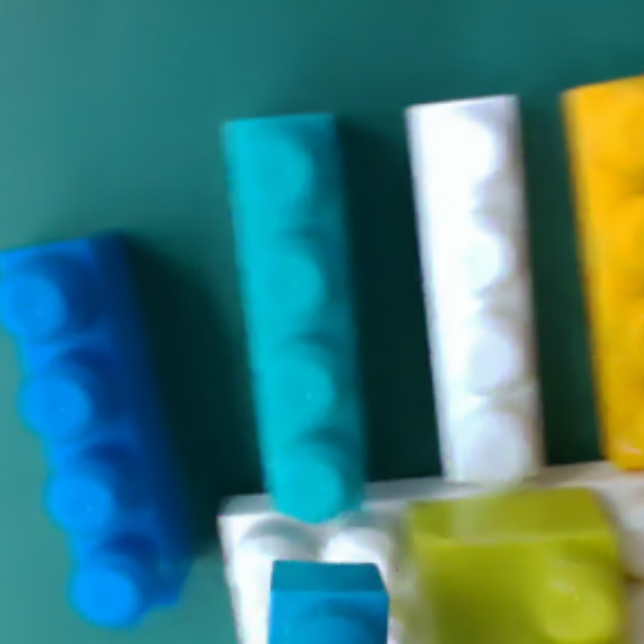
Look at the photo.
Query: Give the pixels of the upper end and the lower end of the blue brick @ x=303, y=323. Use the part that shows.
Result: x=287, y=116 and x=317, y=521
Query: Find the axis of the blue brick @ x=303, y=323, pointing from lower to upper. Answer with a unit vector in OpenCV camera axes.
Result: [-0.07, -0.99, -0.11]
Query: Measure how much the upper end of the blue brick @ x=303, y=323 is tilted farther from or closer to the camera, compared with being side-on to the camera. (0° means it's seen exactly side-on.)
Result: Closer by 7 deg
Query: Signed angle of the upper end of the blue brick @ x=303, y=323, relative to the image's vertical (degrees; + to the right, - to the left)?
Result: -4
